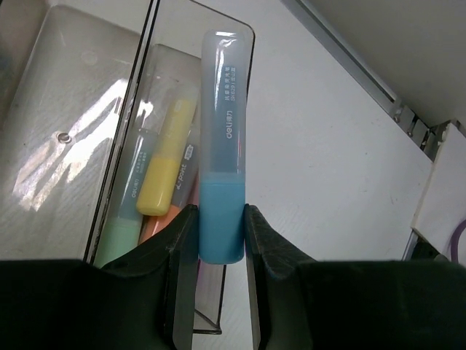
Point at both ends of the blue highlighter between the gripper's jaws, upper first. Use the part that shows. (224,31) and (220,263)
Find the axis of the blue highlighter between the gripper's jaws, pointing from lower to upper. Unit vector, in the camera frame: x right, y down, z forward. [0.01, -0.99, 0.11]
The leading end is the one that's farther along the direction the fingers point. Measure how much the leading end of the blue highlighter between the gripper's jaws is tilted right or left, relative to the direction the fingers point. 1° right
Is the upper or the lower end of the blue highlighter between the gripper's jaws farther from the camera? upper
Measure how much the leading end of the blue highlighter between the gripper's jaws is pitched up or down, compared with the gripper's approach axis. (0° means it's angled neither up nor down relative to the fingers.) 34° up
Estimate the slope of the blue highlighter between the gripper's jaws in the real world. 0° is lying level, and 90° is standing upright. 7°
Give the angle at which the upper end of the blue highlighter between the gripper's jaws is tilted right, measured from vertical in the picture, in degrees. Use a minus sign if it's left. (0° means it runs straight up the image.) 1
